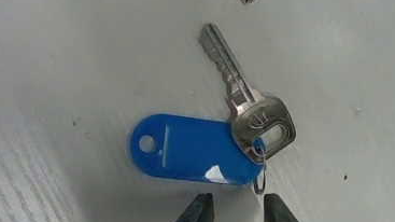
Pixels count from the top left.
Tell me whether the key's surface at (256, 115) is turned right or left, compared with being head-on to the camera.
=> right
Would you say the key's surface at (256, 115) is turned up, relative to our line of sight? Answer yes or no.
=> yes
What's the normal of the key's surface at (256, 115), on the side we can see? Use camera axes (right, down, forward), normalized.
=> (0.26, -0.17, -0.95)
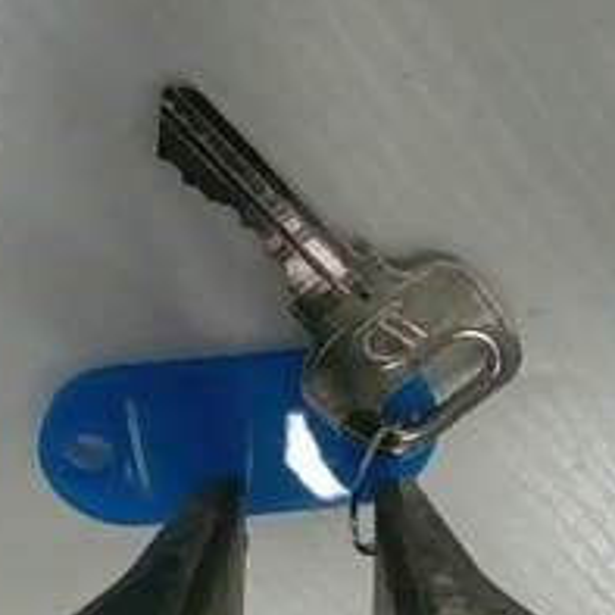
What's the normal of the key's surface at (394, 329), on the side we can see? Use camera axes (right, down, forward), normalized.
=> (0.10, 0.42, -0.90)
